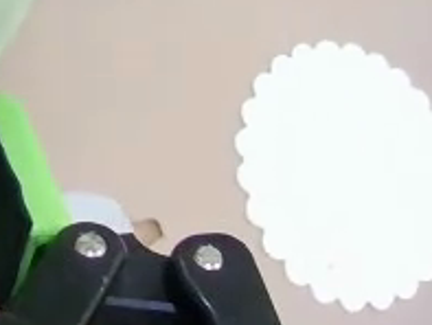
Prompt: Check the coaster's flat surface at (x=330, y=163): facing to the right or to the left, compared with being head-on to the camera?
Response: right

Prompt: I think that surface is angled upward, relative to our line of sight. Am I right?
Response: yes

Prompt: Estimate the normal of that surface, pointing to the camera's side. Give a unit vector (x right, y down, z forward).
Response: (0.41, -0.40, -0.82)

